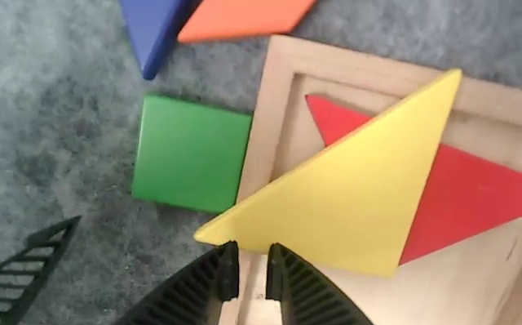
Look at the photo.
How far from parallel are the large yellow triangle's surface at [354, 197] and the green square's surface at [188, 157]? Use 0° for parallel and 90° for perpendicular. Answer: 4°
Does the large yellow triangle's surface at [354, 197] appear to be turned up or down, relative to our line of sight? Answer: down
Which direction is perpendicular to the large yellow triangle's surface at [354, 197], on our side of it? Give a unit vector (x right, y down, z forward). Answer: [-0.05, 0.26, -0.97]
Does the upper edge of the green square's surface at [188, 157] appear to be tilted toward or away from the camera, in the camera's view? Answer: toward
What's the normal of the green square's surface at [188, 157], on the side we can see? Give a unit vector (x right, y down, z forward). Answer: [-0.02, 0.19, -0.98]
